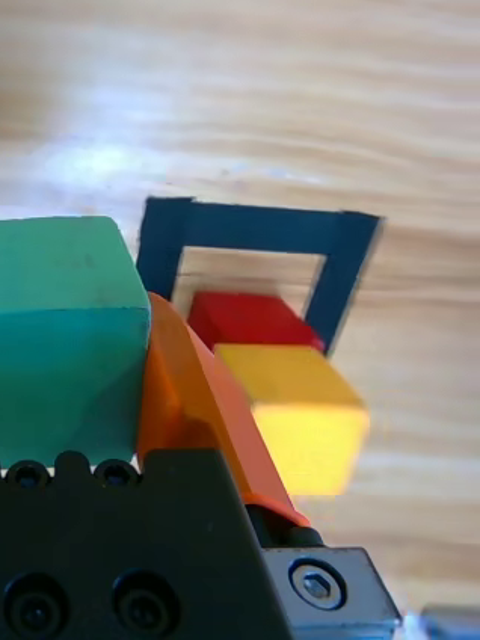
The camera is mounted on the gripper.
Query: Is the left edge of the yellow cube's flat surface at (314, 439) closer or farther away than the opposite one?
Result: Closer
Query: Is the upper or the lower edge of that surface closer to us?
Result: Upper
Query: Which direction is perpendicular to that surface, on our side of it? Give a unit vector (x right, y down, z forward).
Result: (0.33, 0.47, -0.82)
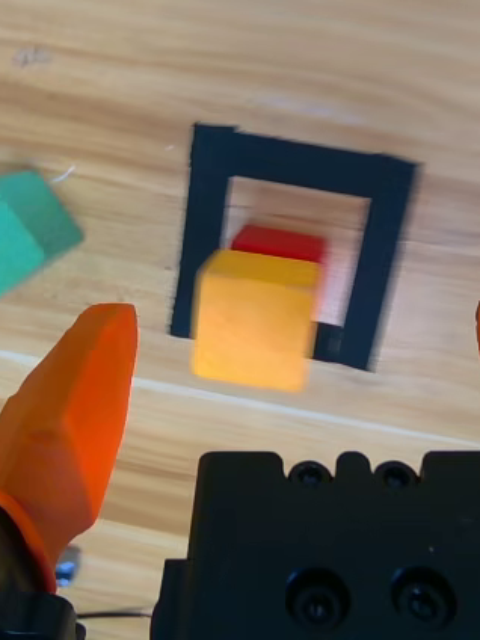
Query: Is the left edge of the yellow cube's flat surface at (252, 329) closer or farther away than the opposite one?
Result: Farther away
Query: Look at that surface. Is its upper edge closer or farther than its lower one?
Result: Closer
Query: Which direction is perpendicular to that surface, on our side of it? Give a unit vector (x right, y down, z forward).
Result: (-0.17, 0.31, -0.93)
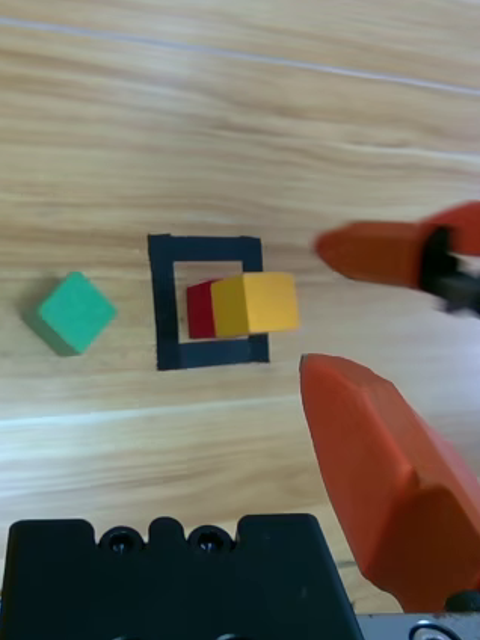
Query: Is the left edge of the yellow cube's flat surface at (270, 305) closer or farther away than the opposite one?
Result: Closer
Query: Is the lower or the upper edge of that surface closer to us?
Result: Lower
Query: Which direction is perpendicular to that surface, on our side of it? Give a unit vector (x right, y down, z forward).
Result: (0.55, -0.12, -0.83)
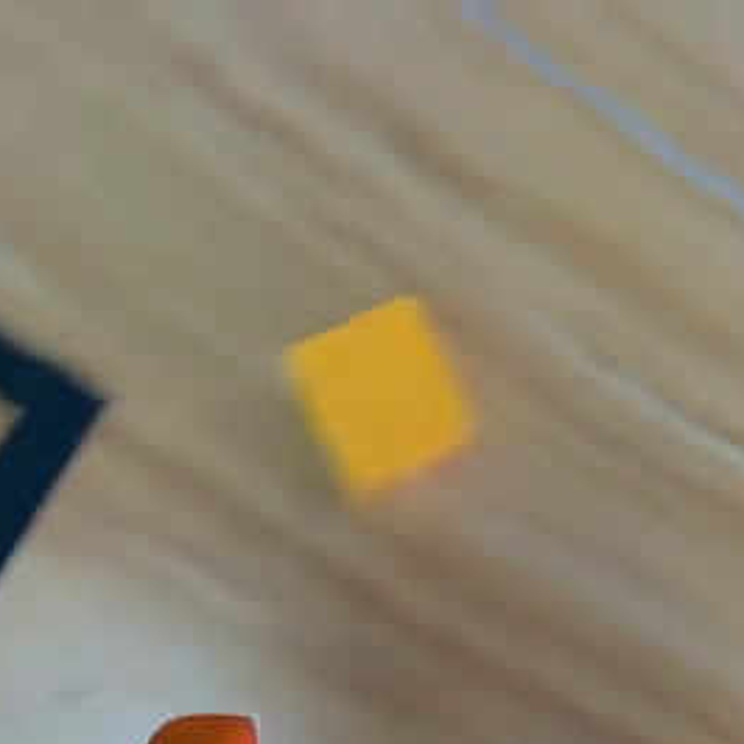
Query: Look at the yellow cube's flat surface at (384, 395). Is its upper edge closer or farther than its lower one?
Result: Farther
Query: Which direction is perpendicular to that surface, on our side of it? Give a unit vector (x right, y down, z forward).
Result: (0.02, -0.21, -0.98)
